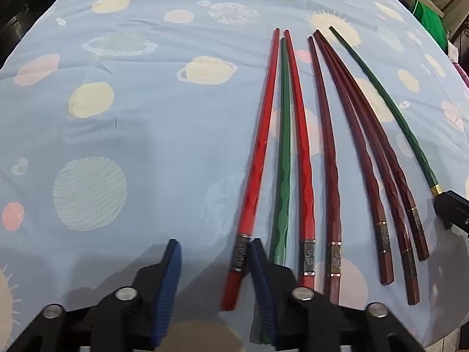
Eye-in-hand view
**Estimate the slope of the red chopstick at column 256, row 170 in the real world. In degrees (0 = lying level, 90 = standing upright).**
0 degrees.

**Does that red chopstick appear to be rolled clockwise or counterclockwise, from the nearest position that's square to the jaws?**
Clockwise.

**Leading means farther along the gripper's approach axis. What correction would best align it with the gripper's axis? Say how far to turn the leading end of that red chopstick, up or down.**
Turn it 50 degrees down.

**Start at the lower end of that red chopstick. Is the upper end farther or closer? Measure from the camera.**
Farther.

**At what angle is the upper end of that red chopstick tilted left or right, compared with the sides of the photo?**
10 degrees right.

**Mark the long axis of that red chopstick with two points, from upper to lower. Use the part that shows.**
column 277, row 28 and column 226, row 311

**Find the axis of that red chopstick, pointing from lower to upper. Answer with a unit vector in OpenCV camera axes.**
(0.20, -0.88, 0.44)

